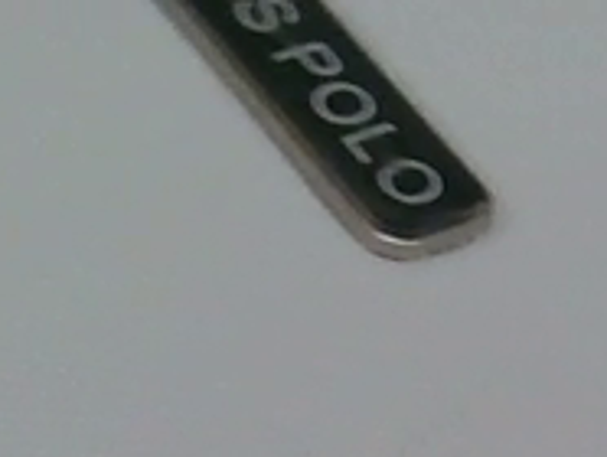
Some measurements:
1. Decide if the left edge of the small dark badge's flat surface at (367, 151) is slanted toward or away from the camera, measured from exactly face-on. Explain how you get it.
Normal (right, down, forward): [0.16, -0.70, -0.70]
Result: toward
